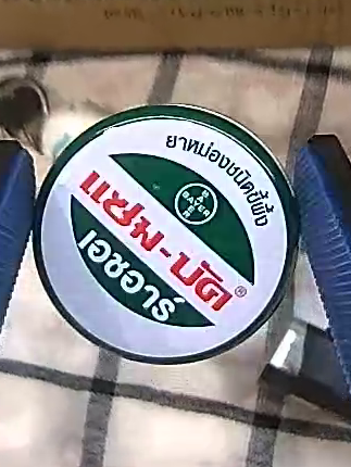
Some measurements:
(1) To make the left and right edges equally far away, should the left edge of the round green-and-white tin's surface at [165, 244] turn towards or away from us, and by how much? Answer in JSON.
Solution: {"turn": "towards", "degrees": 5}
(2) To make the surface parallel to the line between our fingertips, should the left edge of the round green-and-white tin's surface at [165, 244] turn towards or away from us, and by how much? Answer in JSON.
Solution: {"turn": "towards", "degrees": 6}
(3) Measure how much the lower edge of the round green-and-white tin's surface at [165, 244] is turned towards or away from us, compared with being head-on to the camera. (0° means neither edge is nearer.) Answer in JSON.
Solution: {"direction": "away", "degrees": 8}
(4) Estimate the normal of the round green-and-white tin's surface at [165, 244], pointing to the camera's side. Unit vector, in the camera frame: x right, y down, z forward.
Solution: (-0.08, 0.12, -0.99)
